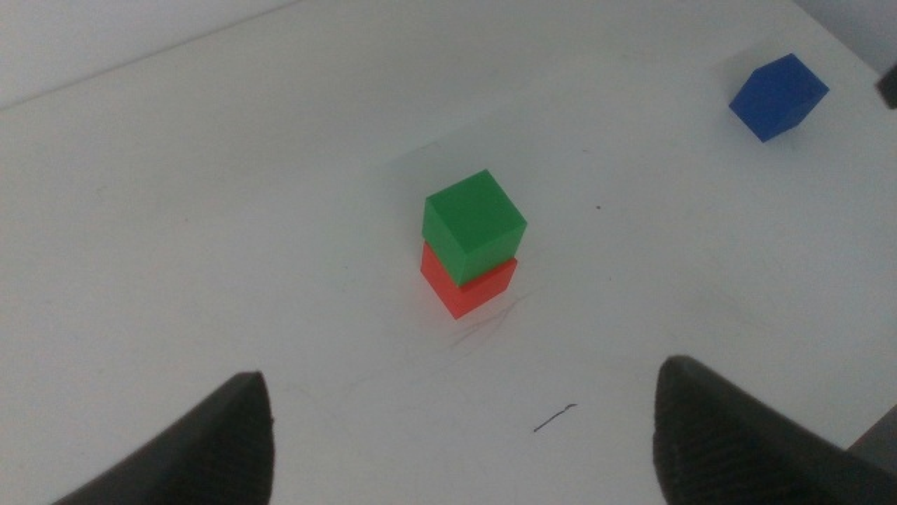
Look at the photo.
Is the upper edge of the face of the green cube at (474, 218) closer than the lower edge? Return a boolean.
false
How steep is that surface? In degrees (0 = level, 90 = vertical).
5°
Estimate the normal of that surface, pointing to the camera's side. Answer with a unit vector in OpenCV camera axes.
x=0.05, y=-0.41, z=-0.91
